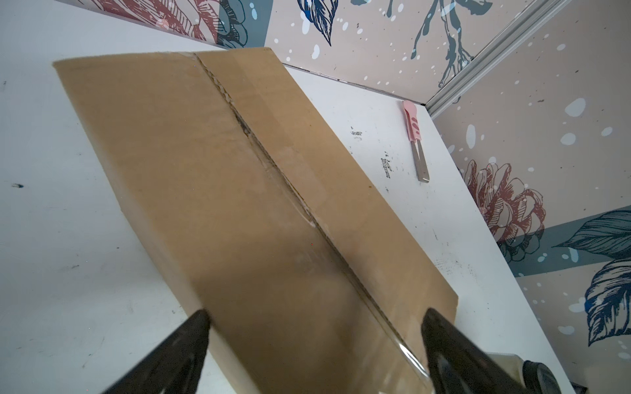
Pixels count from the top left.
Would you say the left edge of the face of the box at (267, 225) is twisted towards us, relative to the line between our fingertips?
Yes
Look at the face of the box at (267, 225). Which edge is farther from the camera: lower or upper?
Upper
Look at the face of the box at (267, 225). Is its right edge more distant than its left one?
Yes
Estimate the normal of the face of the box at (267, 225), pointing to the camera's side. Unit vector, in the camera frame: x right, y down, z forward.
x=0.43, y=-0.44, z=-0.79
